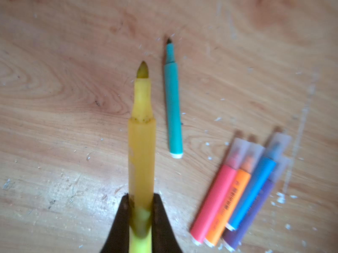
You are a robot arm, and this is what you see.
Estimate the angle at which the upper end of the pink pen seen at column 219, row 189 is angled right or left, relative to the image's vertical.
26° right.
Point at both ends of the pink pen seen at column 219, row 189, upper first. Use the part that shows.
column 243, row 139 and column 193, row 241
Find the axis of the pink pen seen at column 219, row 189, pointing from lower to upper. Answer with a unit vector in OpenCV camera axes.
(0.46, -0.88, 0.08)
